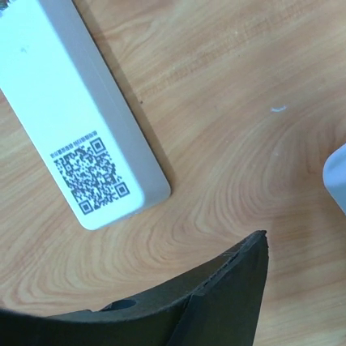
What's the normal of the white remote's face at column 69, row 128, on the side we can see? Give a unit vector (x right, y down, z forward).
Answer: (-0.53, 0.13, -0.84)
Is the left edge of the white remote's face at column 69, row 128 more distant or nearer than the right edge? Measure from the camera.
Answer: more distant
